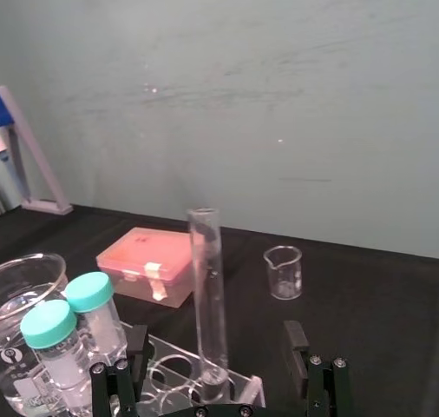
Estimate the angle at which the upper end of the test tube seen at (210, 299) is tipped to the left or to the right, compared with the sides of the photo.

4° left

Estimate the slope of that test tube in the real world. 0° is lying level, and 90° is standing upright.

74°

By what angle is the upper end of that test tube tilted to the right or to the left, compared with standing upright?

8° right

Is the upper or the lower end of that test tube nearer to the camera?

Upper

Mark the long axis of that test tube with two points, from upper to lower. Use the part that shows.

(204, 208) and (216, 403)

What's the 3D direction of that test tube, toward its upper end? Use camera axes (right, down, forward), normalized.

(-0.05, -0.98, -0.18)

